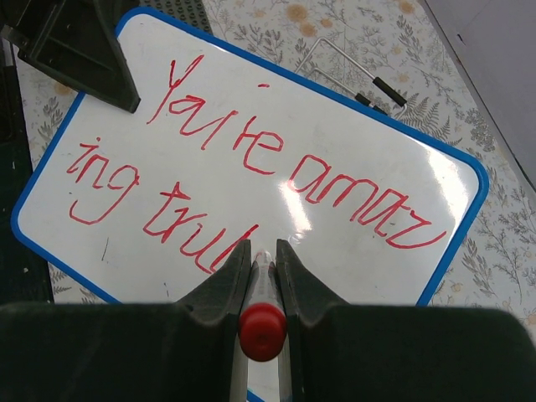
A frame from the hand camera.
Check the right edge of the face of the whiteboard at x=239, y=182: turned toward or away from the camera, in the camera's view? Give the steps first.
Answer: Normal (right, down, forward): x=-0.13, y=-0.10, z=-0.99
Result: toward
